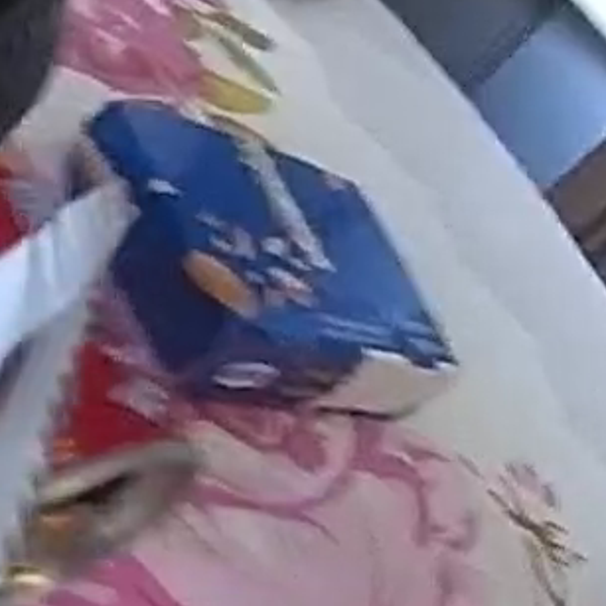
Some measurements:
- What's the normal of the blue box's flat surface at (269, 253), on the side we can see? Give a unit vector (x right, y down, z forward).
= [0.69, -0.58, -0.44]
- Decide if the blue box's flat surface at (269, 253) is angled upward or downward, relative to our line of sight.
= up
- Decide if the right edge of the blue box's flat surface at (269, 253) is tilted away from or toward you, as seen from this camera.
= away
